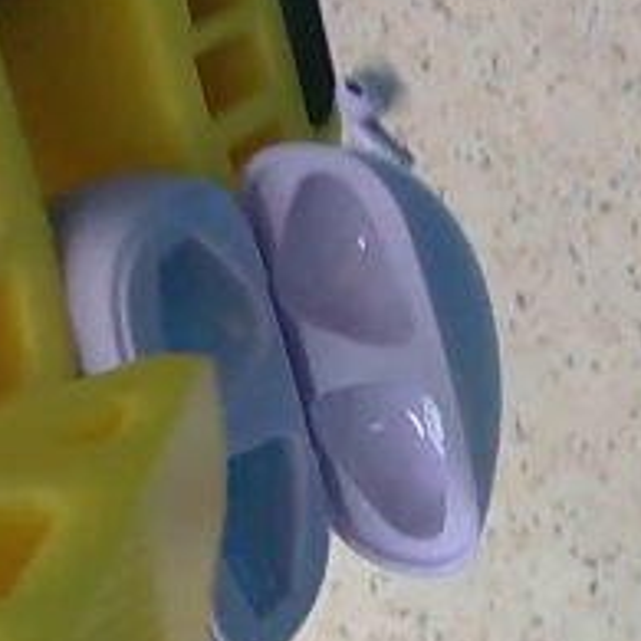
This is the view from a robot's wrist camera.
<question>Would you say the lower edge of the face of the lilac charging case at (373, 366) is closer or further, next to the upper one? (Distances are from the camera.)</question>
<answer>Further.</answer>
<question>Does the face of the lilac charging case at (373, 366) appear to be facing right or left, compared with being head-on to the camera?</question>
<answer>Left.</answer>
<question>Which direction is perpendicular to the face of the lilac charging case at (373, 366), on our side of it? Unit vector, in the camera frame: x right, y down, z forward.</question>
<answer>[-0.52, 0.46, -0.72]</answer>
